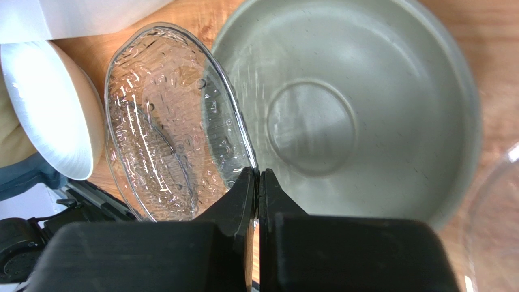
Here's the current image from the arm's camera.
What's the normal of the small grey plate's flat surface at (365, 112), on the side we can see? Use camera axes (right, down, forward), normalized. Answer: x=-0.60, y=0.31, z=-0.74
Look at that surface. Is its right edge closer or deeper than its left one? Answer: Closer
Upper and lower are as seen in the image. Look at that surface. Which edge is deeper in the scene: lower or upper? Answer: The lower edge
